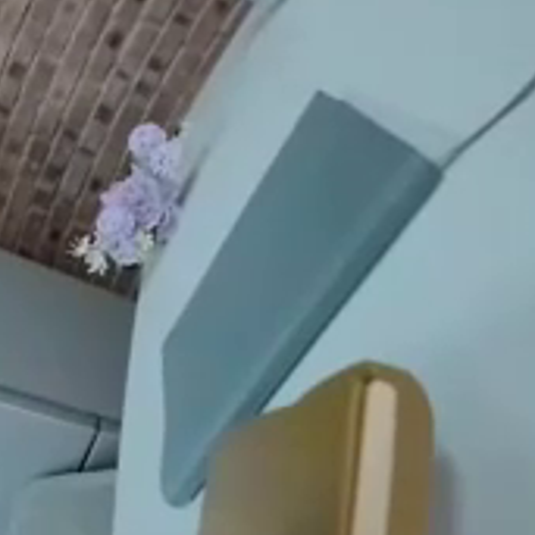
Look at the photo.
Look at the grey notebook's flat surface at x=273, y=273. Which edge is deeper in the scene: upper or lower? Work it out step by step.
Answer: Normal (right, down, forward): x=-0.83, y=-0.40, z=-0.38
Result: upper
